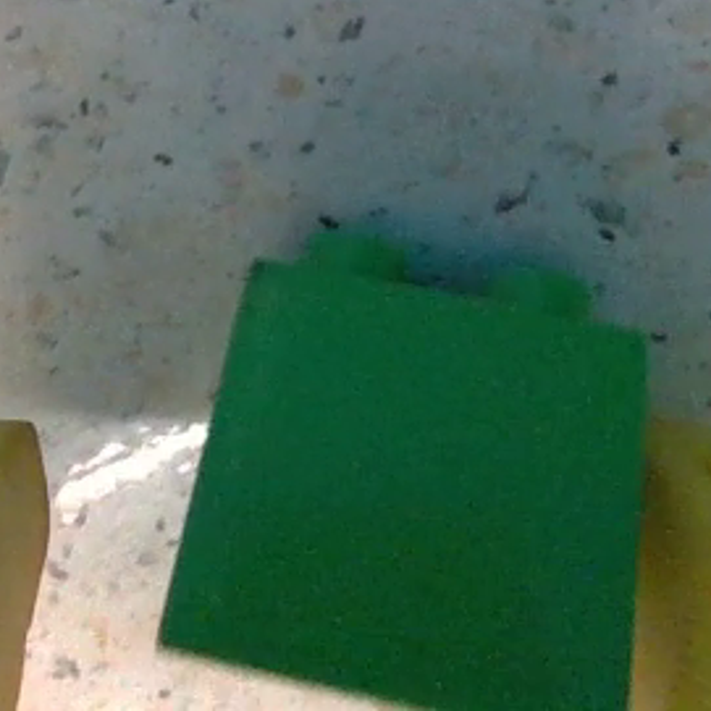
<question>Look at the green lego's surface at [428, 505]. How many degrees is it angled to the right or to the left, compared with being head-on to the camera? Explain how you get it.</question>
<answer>Normal (right, down, forward): (0.06, -0.15, -0.99)
Result: to the right by 7°</answer>
